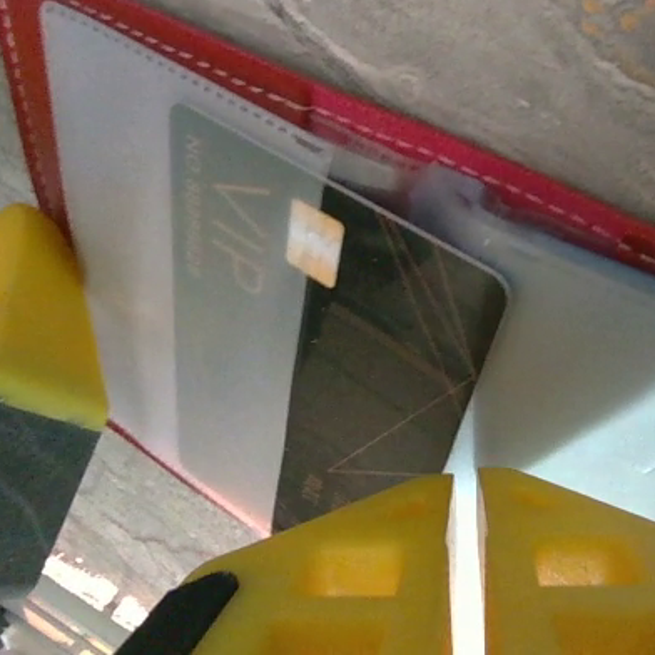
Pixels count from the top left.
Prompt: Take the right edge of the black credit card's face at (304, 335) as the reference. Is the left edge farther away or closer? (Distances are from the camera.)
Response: Farther away

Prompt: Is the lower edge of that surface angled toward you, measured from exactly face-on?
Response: No

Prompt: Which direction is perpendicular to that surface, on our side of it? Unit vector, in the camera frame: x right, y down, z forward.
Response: x=-0.56, y=0.55, z=-0.62

